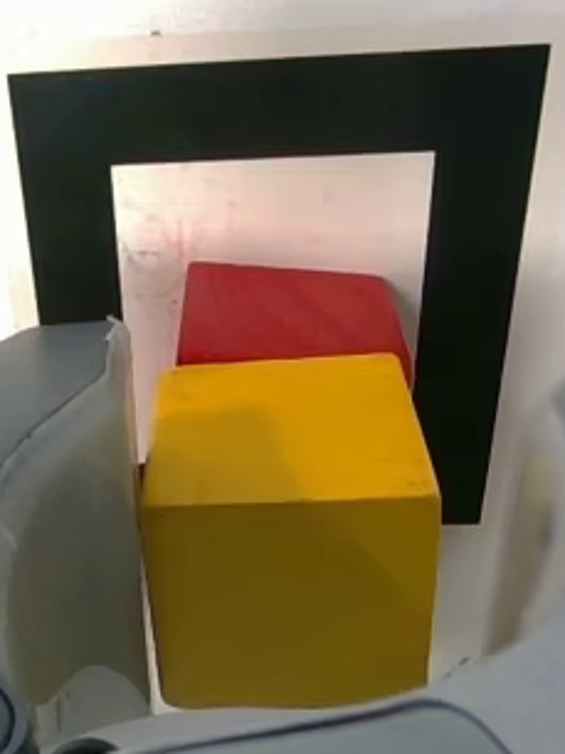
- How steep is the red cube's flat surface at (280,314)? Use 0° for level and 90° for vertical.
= 85 degrees
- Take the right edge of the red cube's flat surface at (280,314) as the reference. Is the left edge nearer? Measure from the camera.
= Yes
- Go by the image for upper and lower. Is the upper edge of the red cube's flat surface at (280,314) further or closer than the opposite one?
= Further
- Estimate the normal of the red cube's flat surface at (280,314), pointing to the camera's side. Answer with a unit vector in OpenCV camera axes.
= (0.11, -0.83, -0.55)
